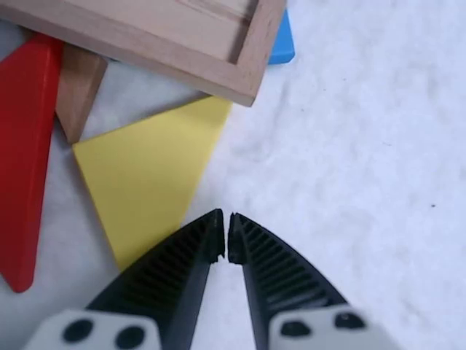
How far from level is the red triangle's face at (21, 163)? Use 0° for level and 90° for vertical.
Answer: 3°
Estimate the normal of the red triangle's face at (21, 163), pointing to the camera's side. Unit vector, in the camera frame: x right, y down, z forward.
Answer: [0.13, 0.01, -0.99]
